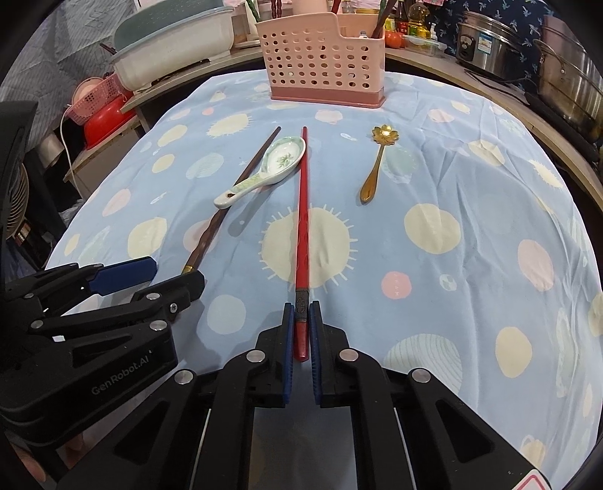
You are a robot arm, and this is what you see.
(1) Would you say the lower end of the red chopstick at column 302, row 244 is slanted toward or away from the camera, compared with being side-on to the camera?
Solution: Toward.
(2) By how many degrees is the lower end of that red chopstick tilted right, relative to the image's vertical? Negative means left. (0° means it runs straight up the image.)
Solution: -1
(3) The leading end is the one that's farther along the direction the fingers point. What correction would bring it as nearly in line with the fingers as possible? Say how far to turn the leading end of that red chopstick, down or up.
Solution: Turn it 41 deg down.
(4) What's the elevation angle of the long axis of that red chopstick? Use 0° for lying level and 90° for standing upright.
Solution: 1 deg.
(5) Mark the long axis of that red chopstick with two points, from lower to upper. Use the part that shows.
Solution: column 300, row 362 and column 304, row 126
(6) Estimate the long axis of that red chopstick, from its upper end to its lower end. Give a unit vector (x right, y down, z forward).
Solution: x=-0.02, y=0.81, z=-0.59
